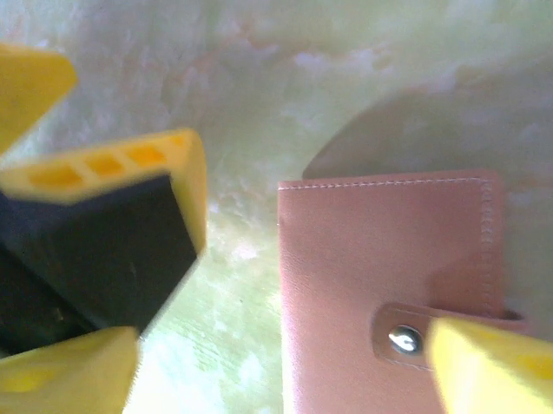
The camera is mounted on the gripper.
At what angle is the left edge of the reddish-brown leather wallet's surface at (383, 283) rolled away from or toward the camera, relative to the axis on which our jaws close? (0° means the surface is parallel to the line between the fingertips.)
29° away.
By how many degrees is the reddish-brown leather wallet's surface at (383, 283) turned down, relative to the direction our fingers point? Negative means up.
-24
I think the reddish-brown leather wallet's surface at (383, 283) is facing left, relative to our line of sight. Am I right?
Yep.
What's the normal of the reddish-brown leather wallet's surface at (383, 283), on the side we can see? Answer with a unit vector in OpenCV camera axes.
(-0.50, 0.03, -0.87)
